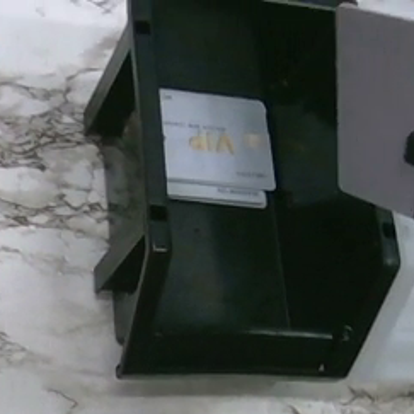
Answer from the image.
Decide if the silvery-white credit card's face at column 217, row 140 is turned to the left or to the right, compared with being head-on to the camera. Right.
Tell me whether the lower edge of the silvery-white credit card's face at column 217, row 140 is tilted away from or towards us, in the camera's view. Towards.
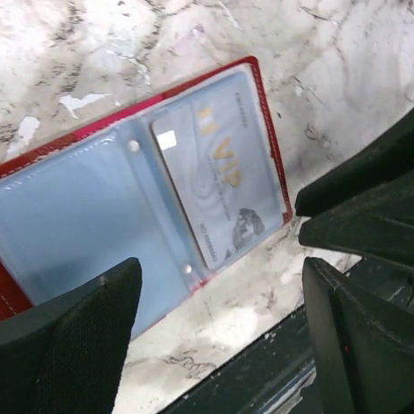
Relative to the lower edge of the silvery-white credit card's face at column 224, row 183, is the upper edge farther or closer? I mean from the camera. Closer.
